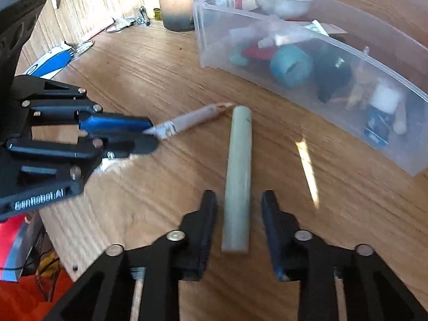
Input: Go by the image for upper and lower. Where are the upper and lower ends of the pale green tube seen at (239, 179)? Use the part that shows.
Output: (241, 106) and (236, 252)
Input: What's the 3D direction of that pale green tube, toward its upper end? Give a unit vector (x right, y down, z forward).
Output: x=0.09, y=-0.89, z=0.44
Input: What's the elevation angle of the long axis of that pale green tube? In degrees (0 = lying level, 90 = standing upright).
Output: 4 degrees
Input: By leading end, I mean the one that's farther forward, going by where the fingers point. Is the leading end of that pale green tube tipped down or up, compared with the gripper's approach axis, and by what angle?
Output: 45 degrees up
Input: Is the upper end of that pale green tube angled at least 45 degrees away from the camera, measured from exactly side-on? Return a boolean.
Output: false
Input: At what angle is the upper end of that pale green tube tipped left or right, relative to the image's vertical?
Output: 2 degrees right
